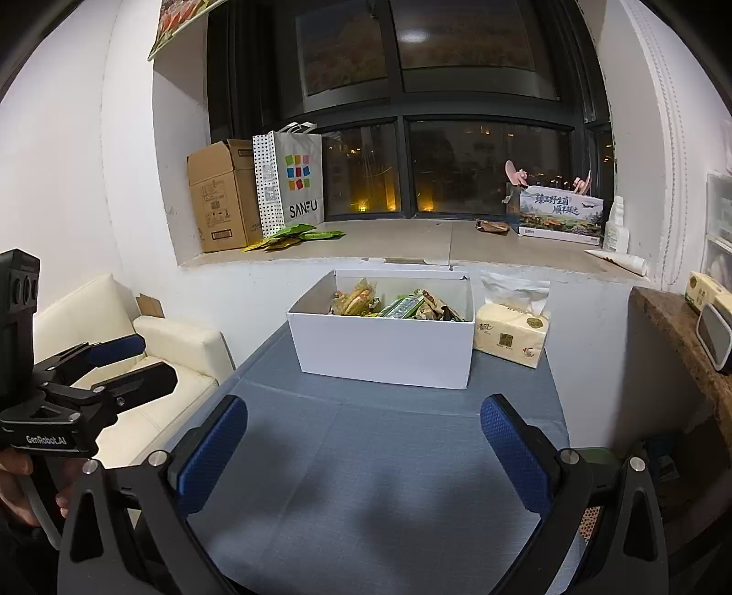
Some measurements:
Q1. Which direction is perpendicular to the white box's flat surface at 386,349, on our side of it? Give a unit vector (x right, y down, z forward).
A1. x=-0.27, y=0.43, z=-0.86

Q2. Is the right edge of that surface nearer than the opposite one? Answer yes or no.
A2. Yes

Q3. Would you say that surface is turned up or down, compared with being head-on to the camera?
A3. Down

